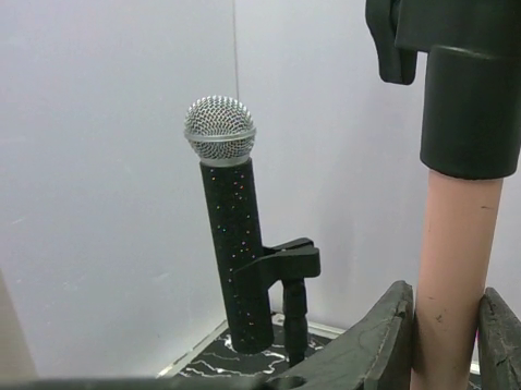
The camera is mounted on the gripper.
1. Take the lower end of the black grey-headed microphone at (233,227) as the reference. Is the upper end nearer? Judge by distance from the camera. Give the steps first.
Ends: upper (217,96); lower (250,354)
Axis, lower to upper (right, down, forward): (-0.07, -0.94, -0.32)
Result: Yes
